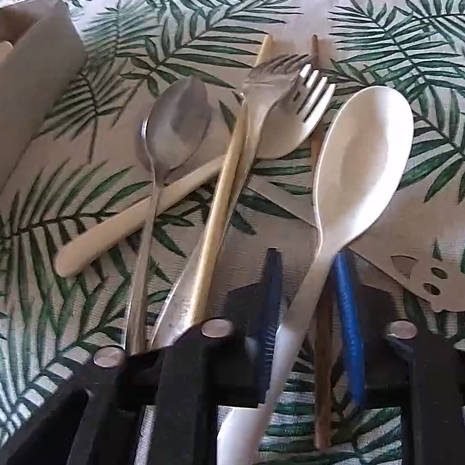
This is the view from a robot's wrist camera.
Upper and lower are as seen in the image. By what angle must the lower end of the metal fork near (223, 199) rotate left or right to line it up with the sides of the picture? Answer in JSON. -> {"turn": "right", "degrees": 19}
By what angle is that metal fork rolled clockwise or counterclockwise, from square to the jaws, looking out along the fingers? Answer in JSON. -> {"direction": "clockwise", "degrees": 18}
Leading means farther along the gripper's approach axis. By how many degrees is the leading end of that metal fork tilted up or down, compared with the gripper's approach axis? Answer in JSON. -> {"direction": "up", "degrees": 49}
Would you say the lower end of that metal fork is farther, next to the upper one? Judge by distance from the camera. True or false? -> False.
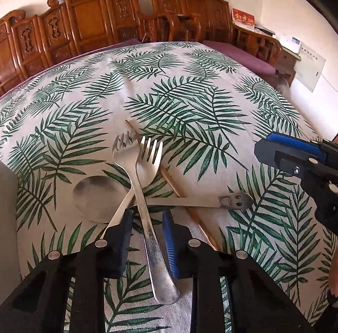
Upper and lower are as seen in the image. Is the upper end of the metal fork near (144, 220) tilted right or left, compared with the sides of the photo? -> Left.
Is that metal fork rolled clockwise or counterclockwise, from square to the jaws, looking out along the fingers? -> Counterclockwise.
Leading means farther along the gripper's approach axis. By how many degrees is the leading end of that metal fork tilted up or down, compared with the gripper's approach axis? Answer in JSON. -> {"direction": "up", "degrees": 50}
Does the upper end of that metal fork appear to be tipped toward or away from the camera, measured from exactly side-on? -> Away.
